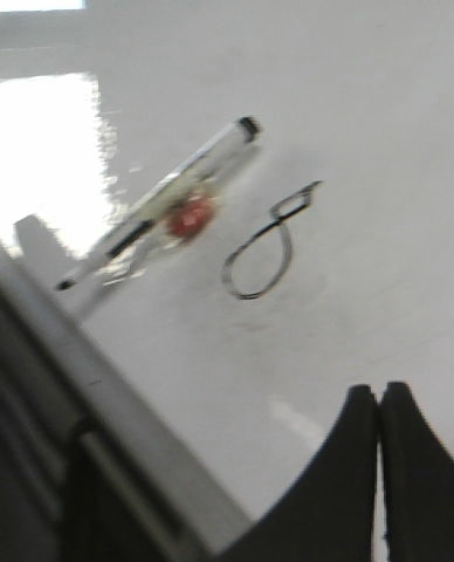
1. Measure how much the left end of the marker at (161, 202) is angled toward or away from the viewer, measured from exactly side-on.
5 degrees away from the viewer
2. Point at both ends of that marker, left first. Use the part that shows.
(59, 291) and (254, 120)
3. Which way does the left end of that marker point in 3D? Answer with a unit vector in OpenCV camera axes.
(-0.72, 0.68, 0.10)
